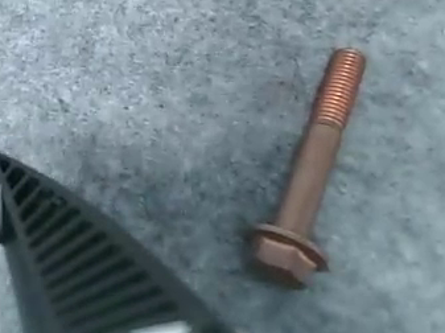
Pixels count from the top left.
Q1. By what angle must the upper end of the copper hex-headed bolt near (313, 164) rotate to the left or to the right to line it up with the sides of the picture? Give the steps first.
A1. Ends: upper (349, 48); lower (277, 281)
Result: turn it to the left by 17 deg

